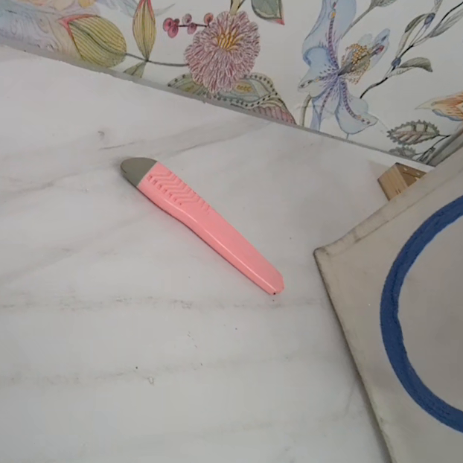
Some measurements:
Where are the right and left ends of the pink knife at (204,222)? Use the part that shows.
(282,289) and (127,156)

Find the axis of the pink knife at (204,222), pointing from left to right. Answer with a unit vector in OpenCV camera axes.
x=0.76, y=0.62, z=0.19

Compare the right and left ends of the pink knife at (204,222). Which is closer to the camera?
The left end.

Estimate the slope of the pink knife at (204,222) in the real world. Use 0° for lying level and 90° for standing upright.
3°.

